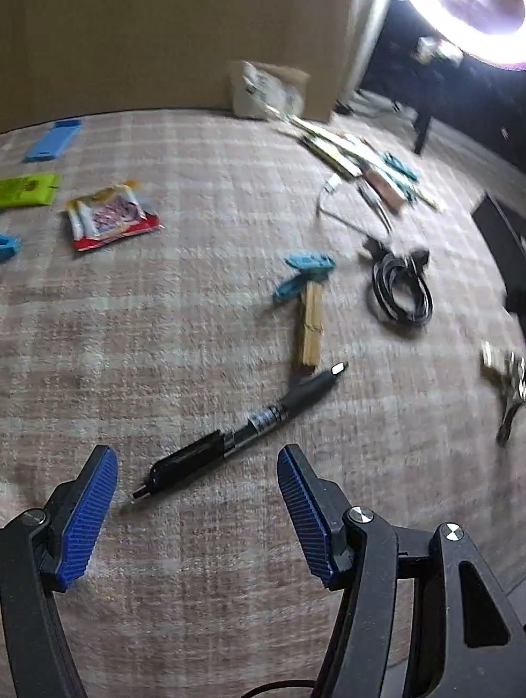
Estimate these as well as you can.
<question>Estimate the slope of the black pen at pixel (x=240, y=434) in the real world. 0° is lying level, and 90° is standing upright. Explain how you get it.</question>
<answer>Ends: right (x=347, y=368); left (x=129, y=492)
Axis, left to right (right, down, forward): (0.81, -0.41, 0.42)
Up: (0.25, -0.41, -0.88)
Result: 0°</answer>
